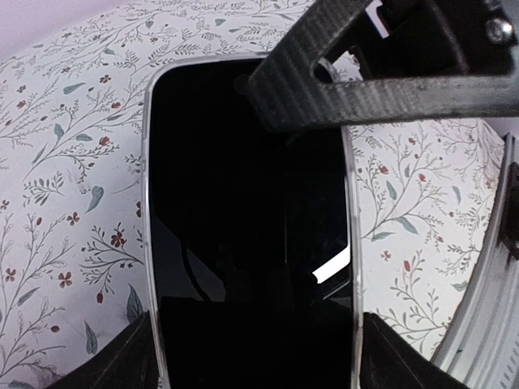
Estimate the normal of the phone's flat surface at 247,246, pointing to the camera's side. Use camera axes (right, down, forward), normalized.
x=0.03, y=-0.11, z=-0.99
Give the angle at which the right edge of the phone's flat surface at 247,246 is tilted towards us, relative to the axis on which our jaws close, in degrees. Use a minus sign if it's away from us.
-1
